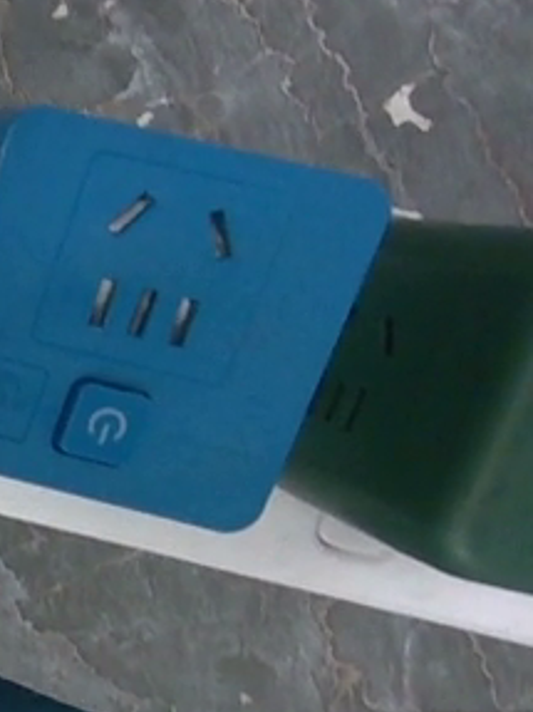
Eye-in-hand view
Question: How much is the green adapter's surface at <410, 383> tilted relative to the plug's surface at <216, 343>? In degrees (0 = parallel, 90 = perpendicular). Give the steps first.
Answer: Normal (right, down, forward): x=-0.83, y=-0.25, z=-0.50
Other normal: x=0.46, y=0.17, z=-0.87
Result: 89 degrees

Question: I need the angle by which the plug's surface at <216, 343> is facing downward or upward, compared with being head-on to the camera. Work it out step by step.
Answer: Normal (right, down, forward): x=0.46, y=0.17, z=-0.87
Result: 10 degrees downward

